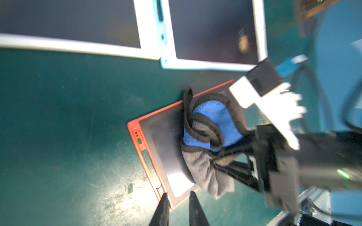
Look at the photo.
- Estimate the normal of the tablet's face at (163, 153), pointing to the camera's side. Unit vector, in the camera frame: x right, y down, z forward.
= [0.46, -0.04, -0.89]
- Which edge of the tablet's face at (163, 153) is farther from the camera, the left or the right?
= Right
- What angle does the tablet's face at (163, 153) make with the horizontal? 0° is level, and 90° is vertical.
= 1°
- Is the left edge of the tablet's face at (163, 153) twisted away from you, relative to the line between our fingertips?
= No
